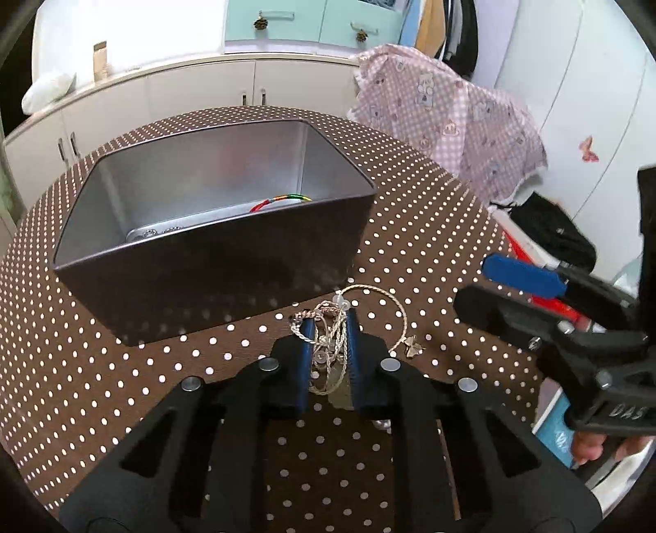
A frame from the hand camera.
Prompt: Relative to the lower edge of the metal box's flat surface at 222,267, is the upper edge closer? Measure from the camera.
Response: yes

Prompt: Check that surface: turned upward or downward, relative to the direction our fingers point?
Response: down

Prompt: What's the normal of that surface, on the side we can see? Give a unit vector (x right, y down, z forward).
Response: x=0.44, y=0.74, z=-0.51

